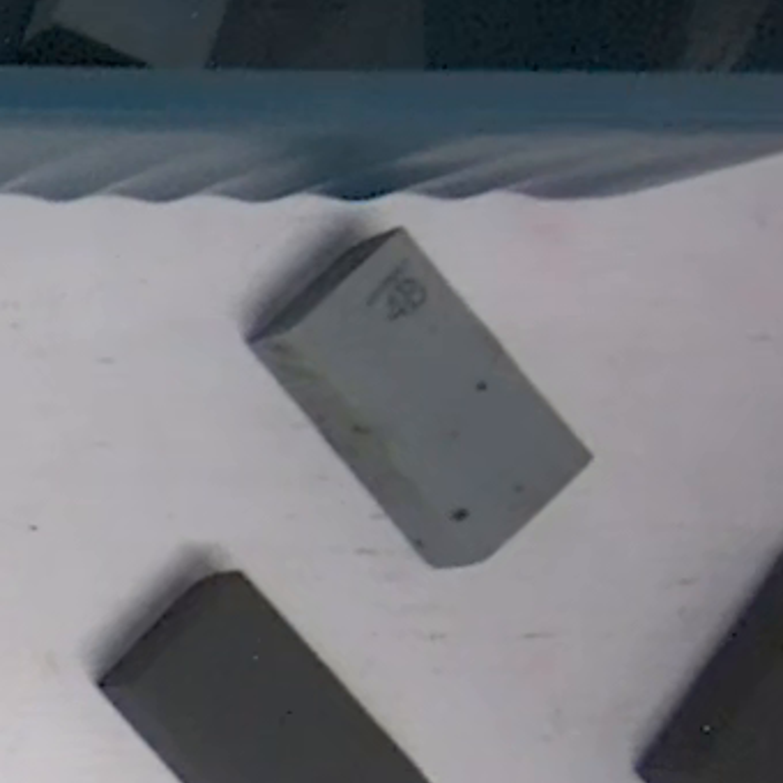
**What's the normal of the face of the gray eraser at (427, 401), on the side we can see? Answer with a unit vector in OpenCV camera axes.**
(0.63, -0.18, -0.76)

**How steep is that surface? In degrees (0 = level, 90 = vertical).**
1°.

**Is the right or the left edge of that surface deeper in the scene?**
Right.

